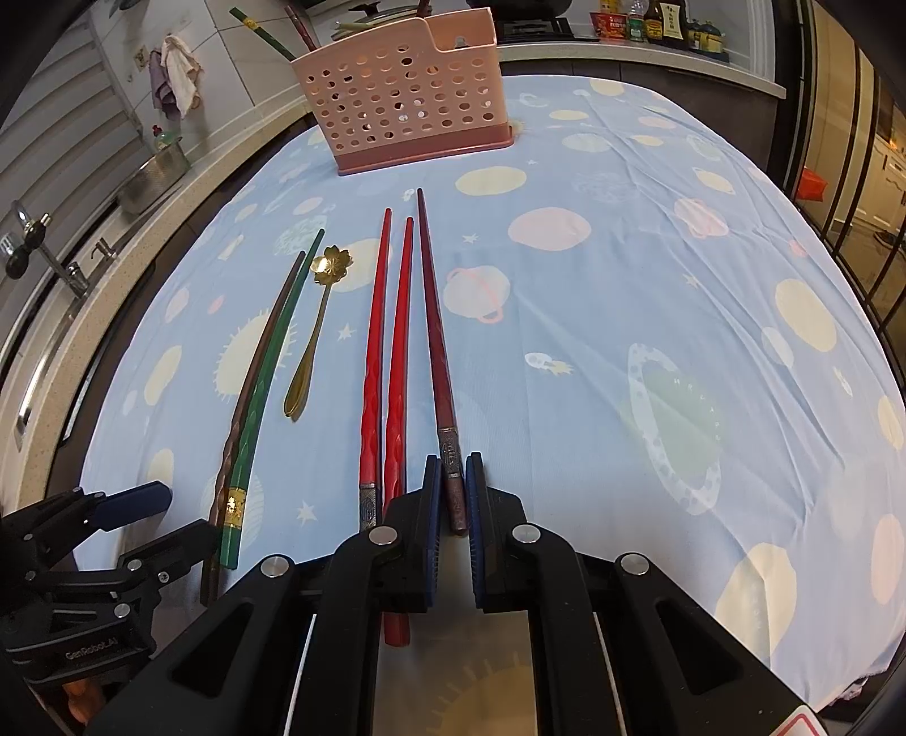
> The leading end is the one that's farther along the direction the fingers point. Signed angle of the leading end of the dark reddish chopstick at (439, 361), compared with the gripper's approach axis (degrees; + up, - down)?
42
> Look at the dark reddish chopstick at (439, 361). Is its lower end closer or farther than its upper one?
Closer
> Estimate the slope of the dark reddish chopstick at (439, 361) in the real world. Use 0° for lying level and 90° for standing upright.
1°
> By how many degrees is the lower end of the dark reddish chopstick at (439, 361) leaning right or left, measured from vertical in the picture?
Right by 7°
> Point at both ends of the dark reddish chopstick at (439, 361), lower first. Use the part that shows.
(460, 535) and (419, 188)
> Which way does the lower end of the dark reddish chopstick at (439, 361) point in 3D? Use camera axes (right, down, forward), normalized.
[0.12, 0.81, -0.58]
